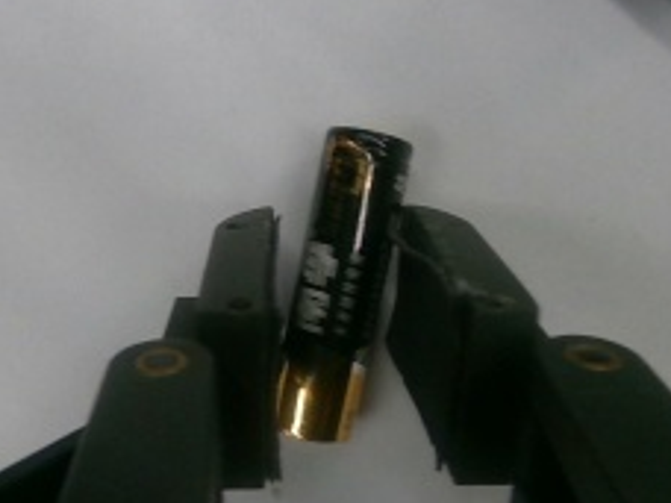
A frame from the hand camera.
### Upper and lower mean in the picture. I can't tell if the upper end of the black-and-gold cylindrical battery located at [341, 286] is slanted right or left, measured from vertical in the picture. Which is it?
Right.

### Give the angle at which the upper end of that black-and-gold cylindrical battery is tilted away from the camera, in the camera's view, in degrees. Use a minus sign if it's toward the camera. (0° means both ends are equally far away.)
-5

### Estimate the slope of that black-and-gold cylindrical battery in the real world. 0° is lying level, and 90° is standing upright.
1 degree.

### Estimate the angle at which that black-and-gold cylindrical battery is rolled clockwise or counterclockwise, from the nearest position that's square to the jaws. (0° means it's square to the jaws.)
11 degrees clockwise.

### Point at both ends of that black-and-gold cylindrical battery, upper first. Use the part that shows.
[373, 131] and [308, 441]

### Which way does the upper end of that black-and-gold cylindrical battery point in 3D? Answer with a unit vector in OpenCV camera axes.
x=0.20, y=-0.98, z=-0.03

